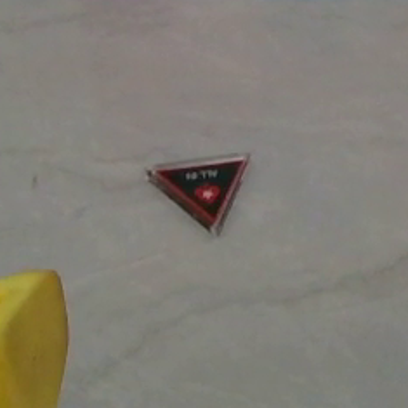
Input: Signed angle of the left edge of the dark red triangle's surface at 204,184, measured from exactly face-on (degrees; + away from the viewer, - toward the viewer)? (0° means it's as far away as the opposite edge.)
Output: -1
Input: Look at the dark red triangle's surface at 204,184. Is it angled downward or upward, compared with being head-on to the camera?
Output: Up.
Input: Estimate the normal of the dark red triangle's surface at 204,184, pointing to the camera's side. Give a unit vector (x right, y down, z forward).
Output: x=0.01, y=-0.70, z=-0.72
